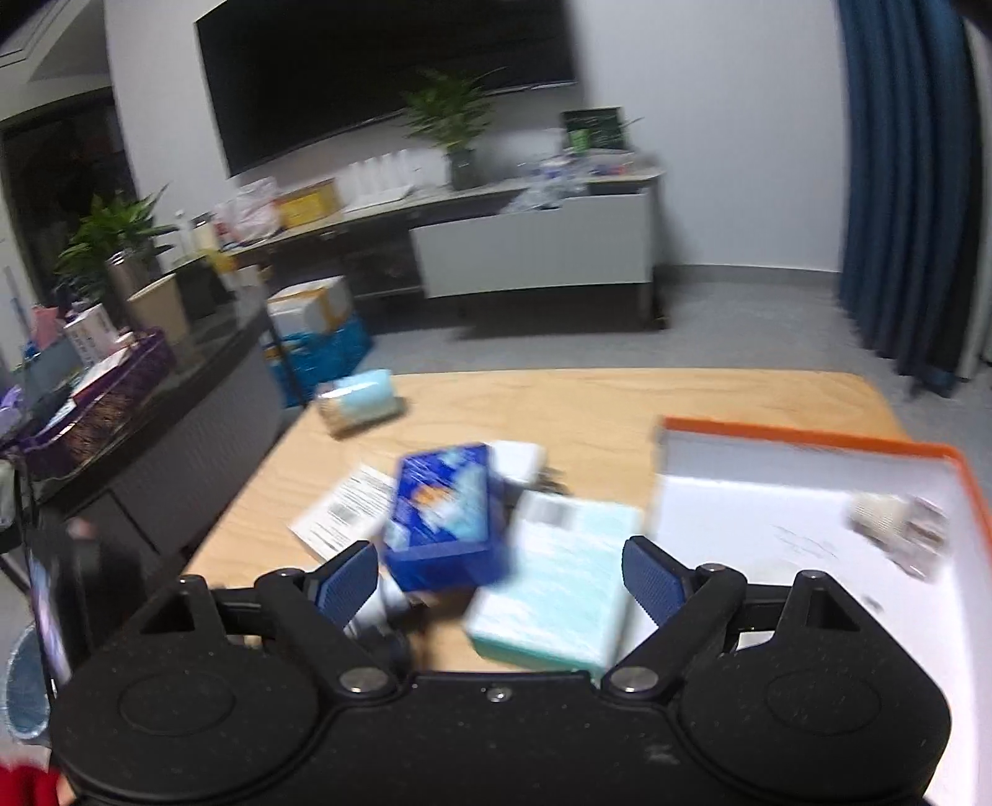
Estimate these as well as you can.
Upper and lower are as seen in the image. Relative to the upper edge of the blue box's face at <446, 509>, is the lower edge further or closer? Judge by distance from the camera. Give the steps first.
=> Normal (right, down, forward): [-0.16, -0.86, -0.48]
Result: Closer
